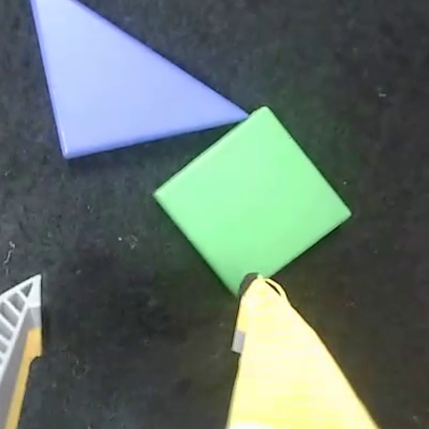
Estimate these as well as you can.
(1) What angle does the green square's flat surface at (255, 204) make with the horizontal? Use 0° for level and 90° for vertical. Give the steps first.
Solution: Normal (right, down, forward): x=0.23, y=0.10, z=-0.97
Up: x=0.23, y=0.08, z=-0.97
Result: 1°
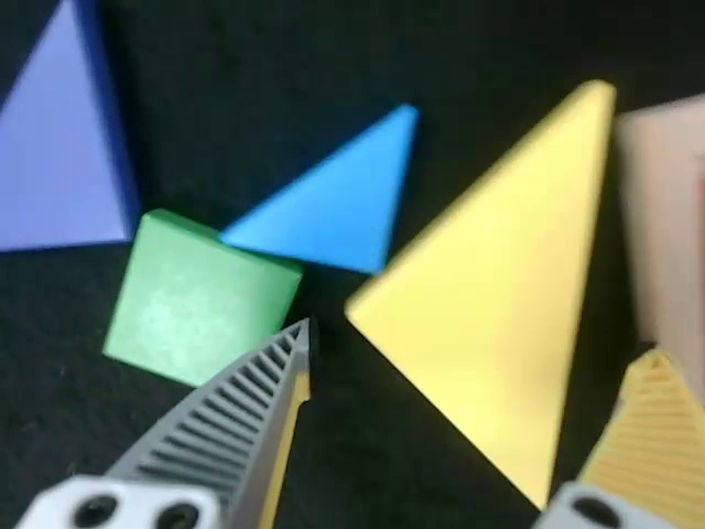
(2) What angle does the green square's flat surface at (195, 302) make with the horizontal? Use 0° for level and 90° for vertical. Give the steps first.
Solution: Normal (right, down, forward): x=-0.03, y=0.28, z=-0.96
Up: x=-0.02, y=0.31, z=-0.95
Result: 2°
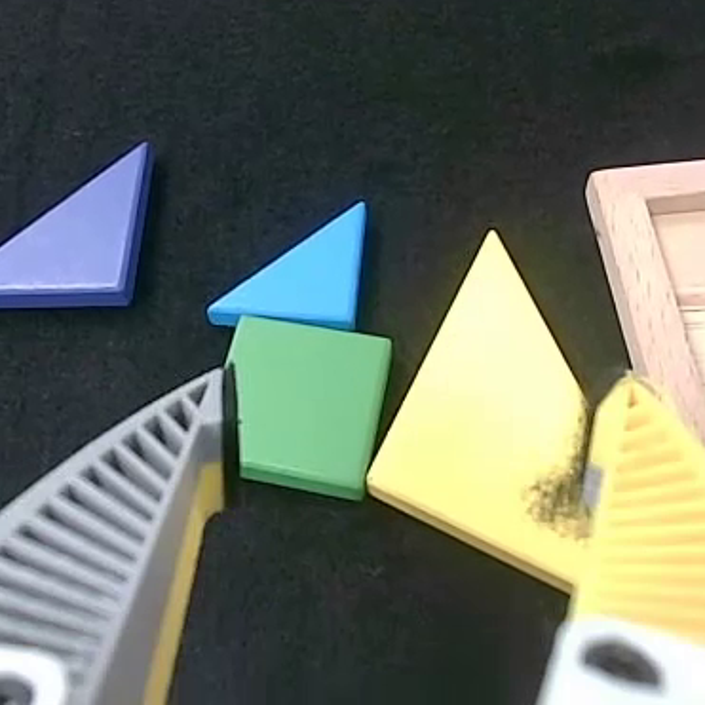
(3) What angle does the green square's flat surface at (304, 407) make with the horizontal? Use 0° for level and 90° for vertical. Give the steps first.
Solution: Normal (right, down, forward): x=-0.04, y=-0.40, z=-0.92
Up: x=-0.02, y=-0.41, z=-0.91
Result: 1°
